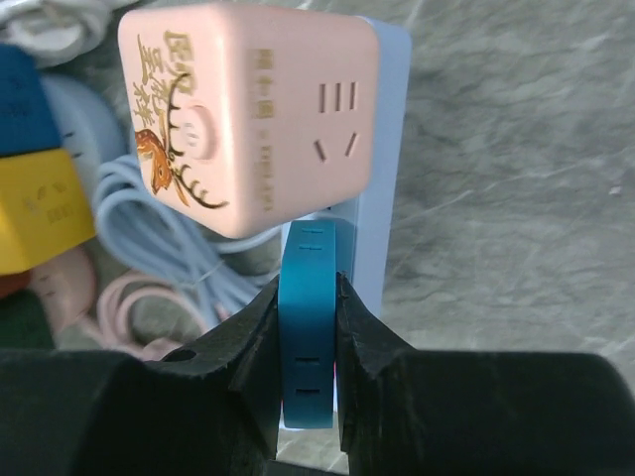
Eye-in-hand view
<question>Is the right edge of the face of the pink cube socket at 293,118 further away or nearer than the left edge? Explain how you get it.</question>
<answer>Normal (right, down, forward): (0.66, 0.34, -0.67)
Result: Further away.</answer>
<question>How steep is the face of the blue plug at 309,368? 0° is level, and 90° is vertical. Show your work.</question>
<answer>Normal (right, down, forward): (-0.01, 0.23, -0.97)
Up: (-0.16, 0.34, -0.93)
Result: 11 deg.</answer>
